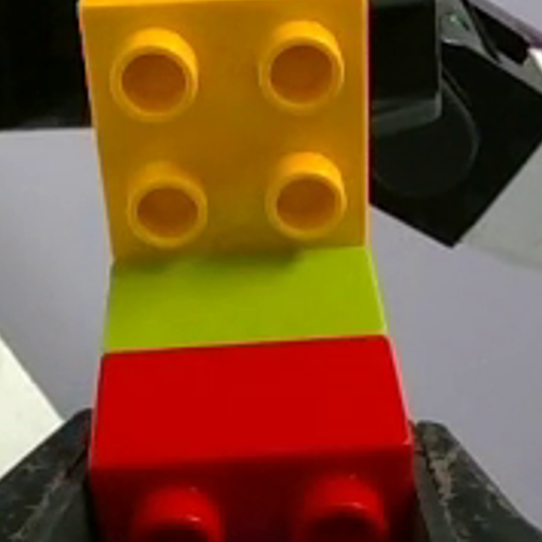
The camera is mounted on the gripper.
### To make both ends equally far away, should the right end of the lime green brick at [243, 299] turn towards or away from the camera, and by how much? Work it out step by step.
Ends: right [383, 290]; left [102, 307]
Axis, left to right (right, down, forward): [1.00, -0.06, -0.04]
Result: turn it 4 deg away from the camera

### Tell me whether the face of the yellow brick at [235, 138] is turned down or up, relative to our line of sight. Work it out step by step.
Normal (right, down, forward): [0.02, 0.43, -0.90]
Result: down

